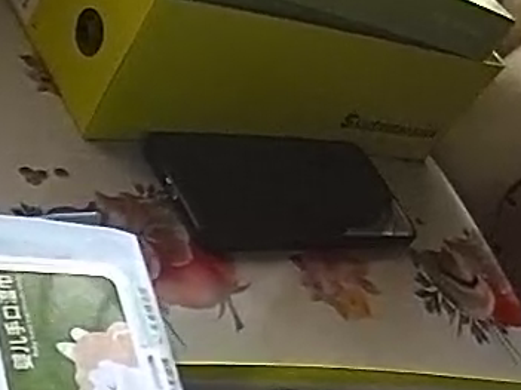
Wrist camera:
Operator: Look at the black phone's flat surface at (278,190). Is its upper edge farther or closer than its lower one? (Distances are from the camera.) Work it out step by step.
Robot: Normal (right, down, forward): x=0.50, y=-0.64, z=-0.58
Result: Farther.
